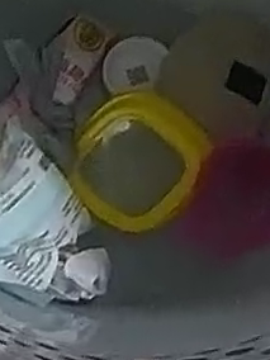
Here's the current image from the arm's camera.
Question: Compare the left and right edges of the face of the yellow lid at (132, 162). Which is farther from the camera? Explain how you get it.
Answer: Normal (right, down, forward): x=-0.16, y=0.20, z=-0.97
Result: the left edge

